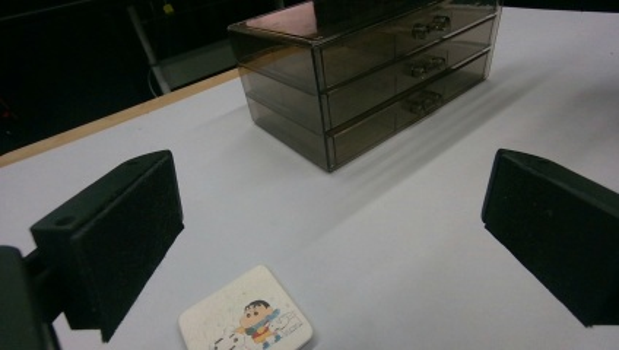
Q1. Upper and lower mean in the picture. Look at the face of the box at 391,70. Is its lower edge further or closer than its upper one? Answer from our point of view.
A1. Further

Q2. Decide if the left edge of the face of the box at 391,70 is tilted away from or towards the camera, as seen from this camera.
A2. Towards the camera

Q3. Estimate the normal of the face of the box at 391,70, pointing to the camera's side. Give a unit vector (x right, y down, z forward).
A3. x=0.59, y=0.41, z=-0.70

